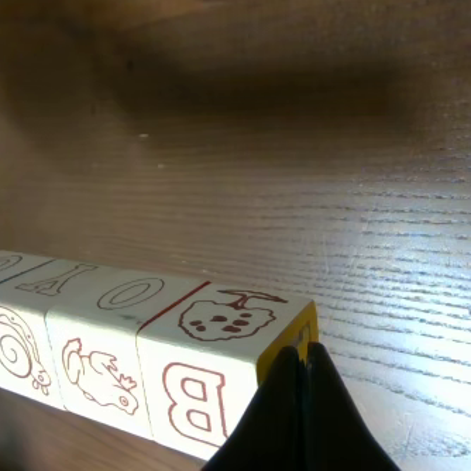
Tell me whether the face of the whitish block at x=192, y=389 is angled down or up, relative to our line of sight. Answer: Down.
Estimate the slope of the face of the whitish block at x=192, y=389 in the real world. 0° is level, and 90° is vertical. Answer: 4°.
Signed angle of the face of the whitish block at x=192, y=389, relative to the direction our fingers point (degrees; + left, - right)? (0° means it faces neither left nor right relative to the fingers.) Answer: 24
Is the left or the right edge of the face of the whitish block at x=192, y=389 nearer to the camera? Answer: The right edge.
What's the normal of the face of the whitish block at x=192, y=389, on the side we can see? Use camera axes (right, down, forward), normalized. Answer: [-0.51, 0.30, -0.80]
